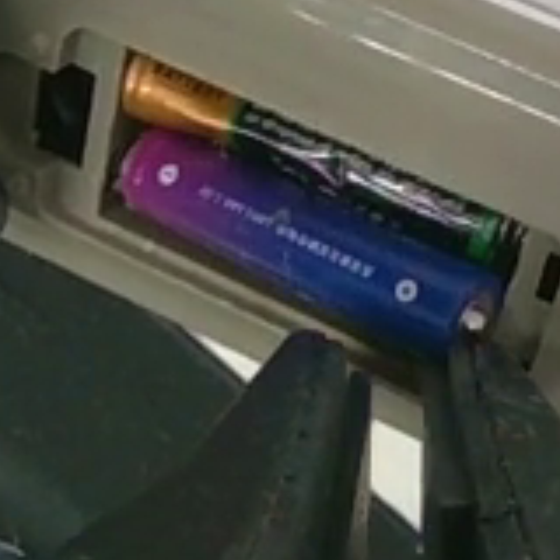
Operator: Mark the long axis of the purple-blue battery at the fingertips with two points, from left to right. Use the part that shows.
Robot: (125, 159) and (484, 333)
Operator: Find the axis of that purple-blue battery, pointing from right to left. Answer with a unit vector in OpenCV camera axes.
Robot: (-0.84, -0.42, 0.36)
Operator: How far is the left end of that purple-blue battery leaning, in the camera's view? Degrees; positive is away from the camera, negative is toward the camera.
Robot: 21
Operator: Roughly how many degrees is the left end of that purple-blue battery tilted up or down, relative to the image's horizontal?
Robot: 26 degrees up.
